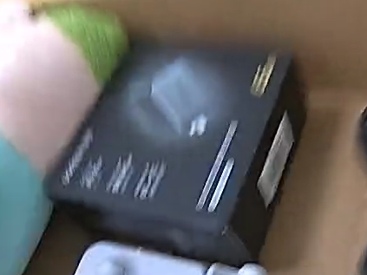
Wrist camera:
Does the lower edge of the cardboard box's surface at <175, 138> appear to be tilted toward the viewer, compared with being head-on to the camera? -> yes
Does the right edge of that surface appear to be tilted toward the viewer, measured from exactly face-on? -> yes
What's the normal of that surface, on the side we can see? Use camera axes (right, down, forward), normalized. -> [-0.34, -0.59, -0.73]
